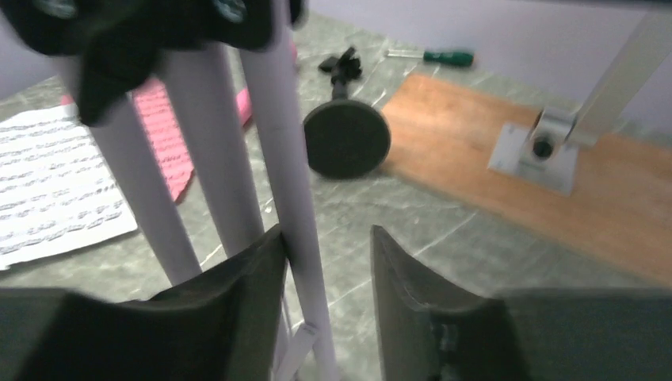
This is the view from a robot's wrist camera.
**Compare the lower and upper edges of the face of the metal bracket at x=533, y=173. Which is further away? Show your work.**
Normal (right, down, forward): [-0.05, -0.62, -0.78]
Result: Upper.

